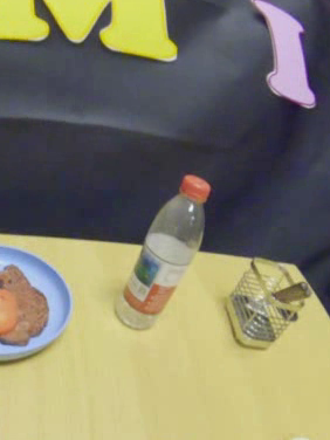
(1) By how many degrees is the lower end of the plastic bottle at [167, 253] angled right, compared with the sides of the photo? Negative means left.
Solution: -25
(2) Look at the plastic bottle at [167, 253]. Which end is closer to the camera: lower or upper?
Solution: upper
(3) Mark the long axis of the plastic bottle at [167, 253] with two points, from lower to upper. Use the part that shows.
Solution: [127, 326] and [197, 178]
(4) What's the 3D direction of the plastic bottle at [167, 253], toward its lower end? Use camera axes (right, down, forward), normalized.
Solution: (-0.37, 0.87, 0.32)
